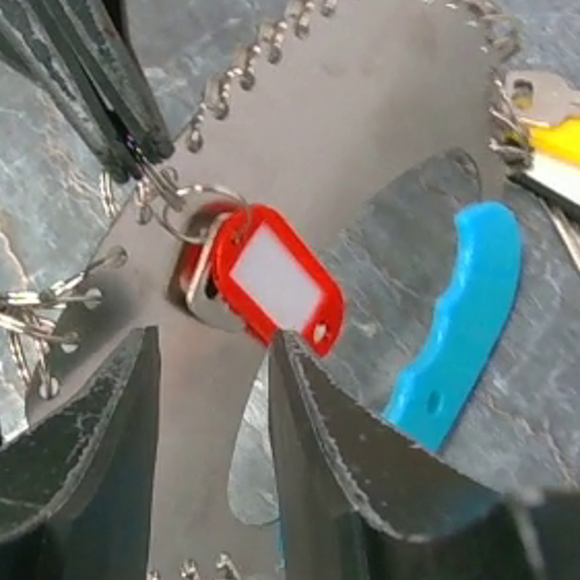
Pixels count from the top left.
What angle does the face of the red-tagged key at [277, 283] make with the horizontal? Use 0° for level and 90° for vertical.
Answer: 62 degrees.
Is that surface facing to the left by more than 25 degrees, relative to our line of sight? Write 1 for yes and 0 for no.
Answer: 0
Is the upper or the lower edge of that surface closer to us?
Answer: The upper edge.
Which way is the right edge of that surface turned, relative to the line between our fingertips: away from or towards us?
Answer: Away.
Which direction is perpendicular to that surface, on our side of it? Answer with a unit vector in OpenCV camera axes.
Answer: x=0.66, y=0.27, z=-0.70
